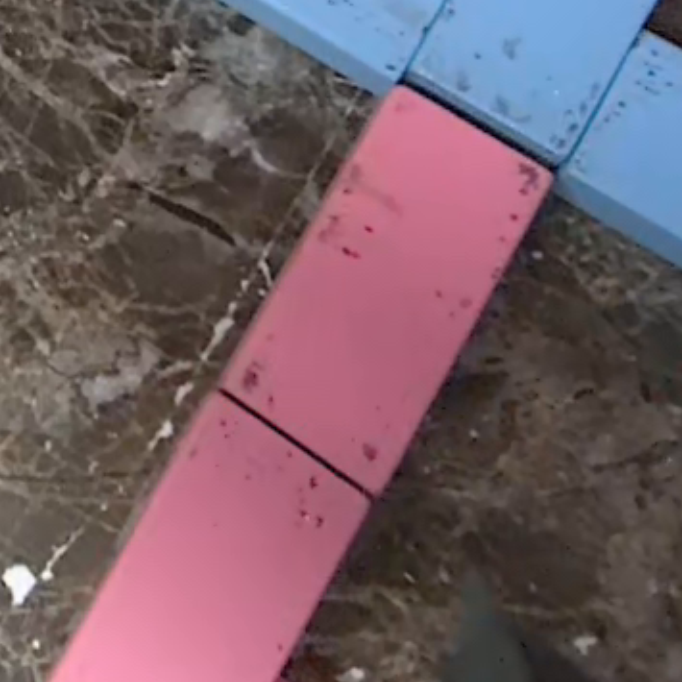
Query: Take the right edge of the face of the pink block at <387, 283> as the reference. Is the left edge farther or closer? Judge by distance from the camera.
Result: closer
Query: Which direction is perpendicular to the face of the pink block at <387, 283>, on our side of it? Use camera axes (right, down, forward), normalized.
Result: x=0.19, y=-0.04, z=-0.98
